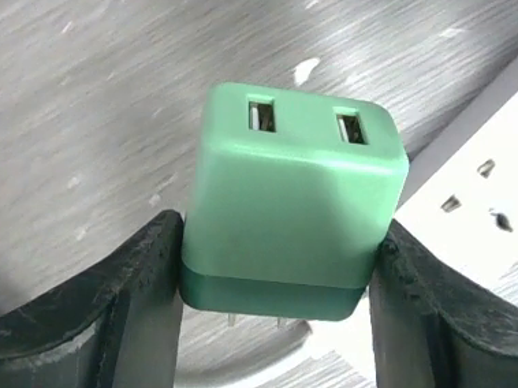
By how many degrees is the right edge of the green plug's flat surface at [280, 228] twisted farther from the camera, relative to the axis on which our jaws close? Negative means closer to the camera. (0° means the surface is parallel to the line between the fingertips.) 2
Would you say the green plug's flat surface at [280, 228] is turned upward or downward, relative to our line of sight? down
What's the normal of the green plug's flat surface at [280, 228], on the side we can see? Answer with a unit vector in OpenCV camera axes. (0.00, 0.62, -0.79)
